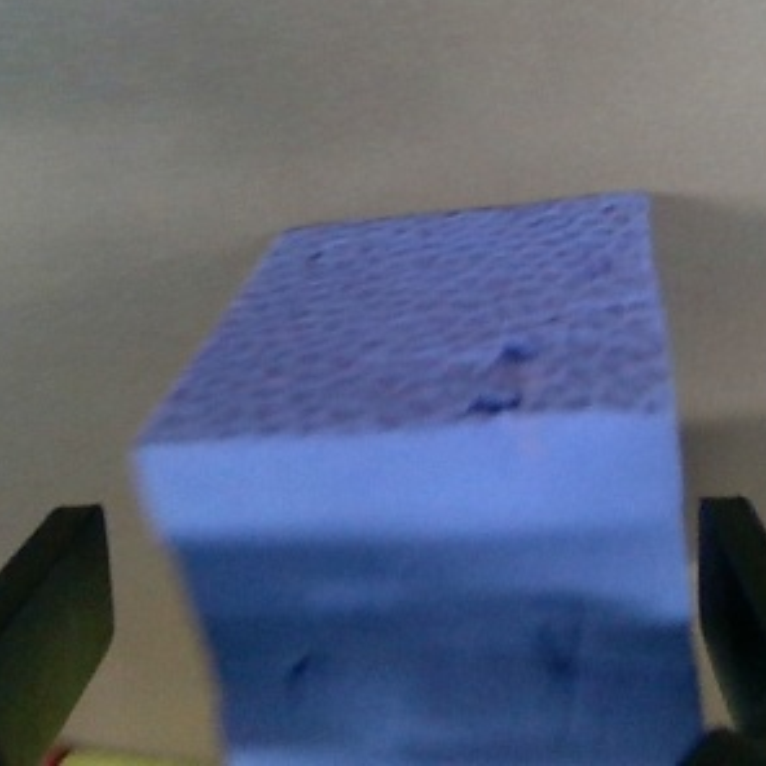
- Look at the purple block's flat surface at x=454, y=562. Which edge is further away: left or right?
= The left edge
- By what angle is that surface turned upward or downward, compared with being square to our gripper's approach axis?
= Downward by 10°
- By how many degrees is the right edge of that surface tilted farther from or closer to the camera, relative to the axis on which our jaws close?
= Closer to the camera by 6°
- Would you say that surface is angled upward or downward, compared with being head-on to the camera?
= Downward
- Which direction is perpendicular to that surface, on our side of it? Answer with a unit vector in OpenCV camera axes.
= (-0.18, 0.49, -0.85)
